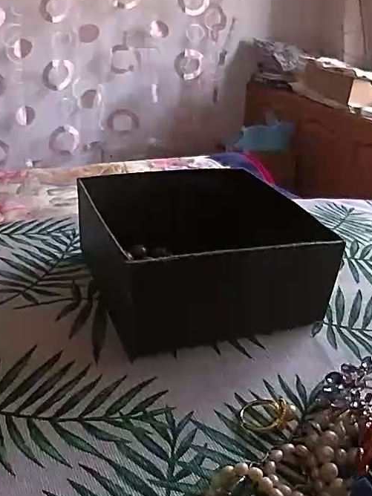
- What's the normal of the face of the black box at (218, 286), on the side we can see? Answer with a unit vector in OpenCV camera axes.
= [0.36, 0.45, -0.82]
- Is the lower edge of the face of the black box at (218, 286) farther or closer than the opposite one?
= farther
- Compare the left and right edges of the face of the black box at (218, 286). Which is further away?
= right
